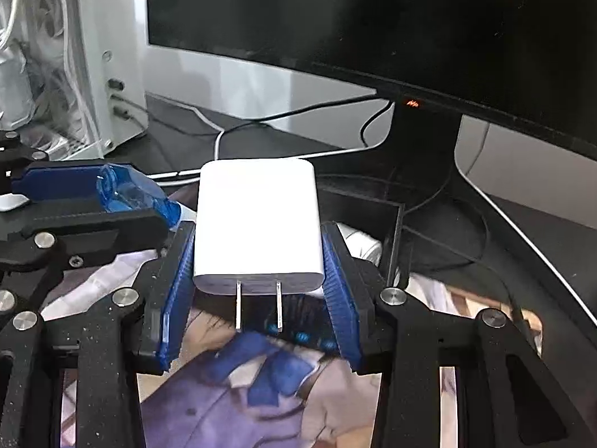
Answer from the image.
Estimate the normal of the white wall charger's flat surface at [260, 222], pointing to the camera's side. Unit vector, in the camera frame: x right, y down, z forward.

(0.04, -0.46, -0.89)

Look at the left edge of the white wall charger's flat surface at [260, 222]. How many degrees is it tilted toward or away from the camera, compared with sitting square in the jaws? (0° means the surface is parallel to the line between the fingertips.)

away from the camera by 3 deg

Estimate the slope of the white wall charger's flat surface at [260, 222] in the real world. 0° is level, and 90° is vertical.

21 deg

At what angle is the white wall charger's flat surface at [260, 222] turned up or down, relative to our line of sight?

up by 27 deg

